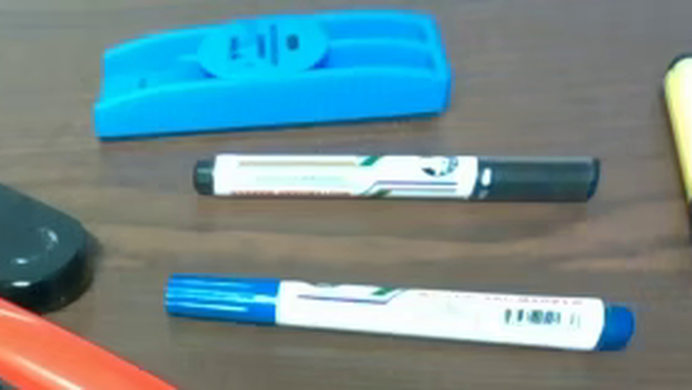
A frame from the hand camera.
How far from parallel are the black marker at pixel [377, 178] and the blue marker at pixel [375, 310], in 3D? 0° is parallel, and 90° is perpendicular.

2 degrees

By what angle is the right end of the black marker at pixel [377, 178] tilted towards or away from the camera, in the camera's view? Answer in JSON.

{"direction": "away", "degrees": 4}

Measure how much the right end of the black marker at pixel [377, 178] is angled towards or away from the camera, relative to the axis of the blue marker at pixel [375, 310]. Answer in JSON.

{"direction": "away", "degrees": 2}

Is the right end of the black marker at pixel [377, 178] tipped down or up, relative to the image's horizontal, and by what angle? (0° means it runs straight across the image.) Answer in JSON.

{"direction": "down", "degrees": 1}

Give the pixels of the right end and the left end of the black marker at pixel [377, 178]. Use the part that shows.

[598, 180] and [193, 176]

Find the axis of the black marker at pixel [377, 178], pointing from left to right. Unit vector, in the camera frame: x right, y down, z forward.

x=1.00, y=0.07, z=0.04

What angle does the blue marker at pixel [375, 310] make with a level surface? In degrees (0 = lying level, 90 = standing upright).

1 degree

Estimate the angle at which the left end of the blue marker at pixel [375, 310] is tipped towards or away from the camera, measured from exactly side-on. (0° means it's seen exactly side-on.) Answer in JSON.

{"direction": "towards", "degrees": 4}

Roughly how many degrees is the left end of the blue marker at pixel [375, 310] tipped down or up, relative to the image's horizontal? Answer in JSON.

{"direction": "up", "degrees": 4}

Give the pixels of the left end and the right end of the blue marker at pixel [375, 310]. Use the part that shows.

[166, 294] and [633, 330]

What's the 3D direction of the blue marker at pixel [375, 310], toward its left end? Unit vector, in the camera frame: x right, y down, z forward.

x=-1.00, y=-0.09, z=-0.01

